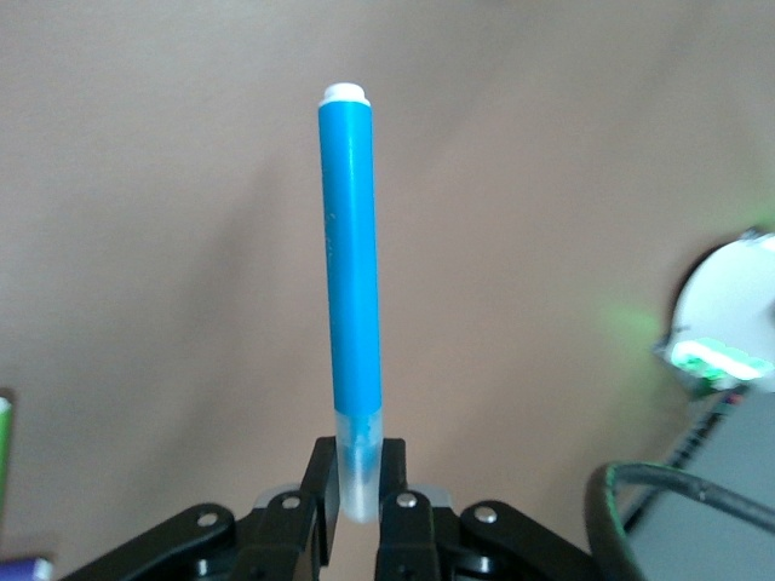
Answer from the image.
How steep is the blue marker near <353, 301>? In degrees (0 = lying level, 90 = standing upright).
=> 13 degrees.
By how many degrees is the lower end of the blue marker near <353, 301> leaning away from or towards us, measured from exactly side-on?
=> Away from us by 12 degrees.
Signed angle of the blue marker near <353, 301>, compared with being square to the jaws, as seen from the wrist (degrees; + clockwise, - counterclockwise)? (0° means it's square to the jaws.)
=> -1
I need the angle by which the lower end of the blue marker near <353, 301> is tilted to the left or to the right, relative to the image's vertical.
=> To the right by 3 degrees.
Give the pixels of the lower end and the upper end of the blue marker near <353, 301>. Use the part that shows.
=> <364, 522> and <344, 82>
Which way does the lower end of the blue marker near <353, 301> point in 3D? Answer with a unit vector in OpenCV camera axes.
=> x=0.03, y=0.99, z=0.15
